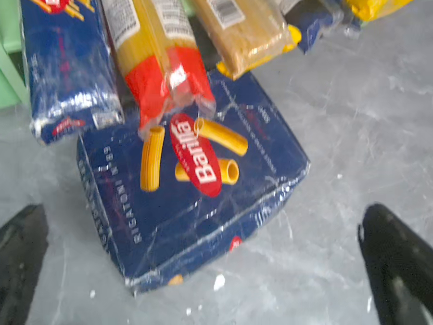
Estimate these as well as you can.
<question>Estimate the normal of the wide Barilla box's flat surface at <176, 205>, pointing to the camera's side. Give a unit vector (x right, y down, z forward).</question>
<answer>(0.11, -0.35, -0.93)</answer>
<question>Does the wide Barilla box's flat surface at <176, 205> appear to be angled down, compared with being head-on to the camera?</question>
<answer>No</answer>
